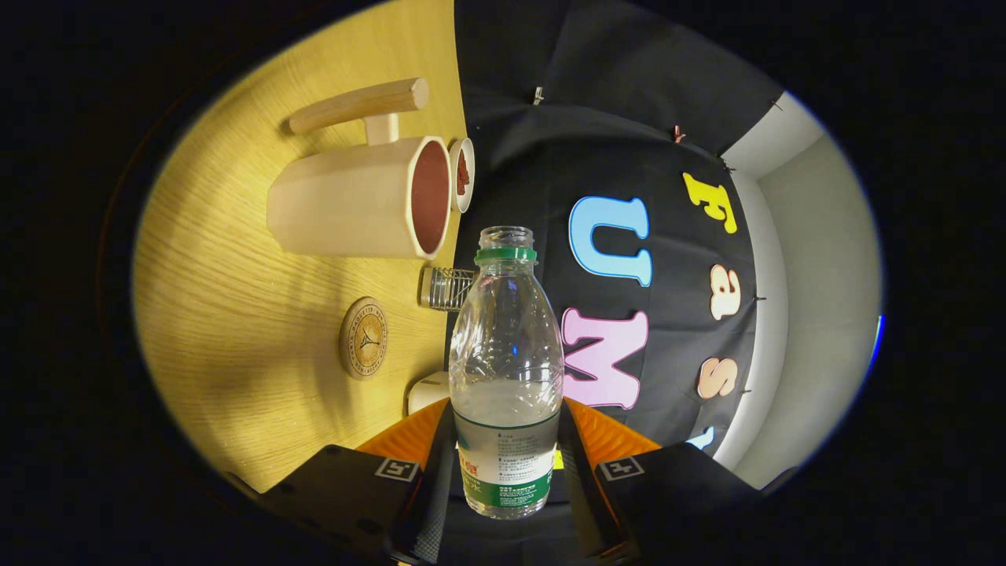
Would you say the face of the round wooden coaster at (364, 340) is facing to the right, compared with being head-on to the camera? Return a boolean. true
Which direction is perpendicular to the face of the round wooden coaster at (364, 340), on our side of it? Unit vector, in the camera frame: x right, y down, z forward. [1.00, 0.01, -0.03]
